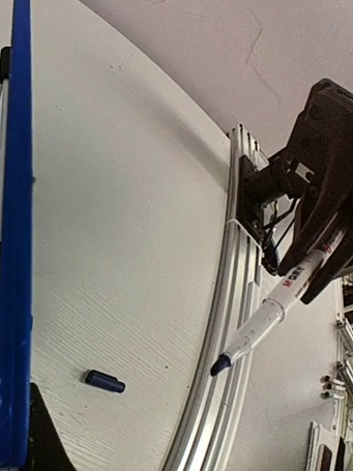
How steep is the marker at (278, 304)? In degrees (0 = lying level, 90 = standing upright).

14°

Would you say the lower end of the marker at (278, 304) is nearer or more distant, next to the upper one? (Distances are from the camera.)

nearer

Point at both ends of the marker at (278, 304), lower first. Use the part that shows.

(210, 374) and (336, 225)

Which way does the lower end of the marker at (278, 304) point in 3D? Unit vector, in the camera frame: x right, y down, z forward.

x=-0.65, y=0.39, z=-0.66

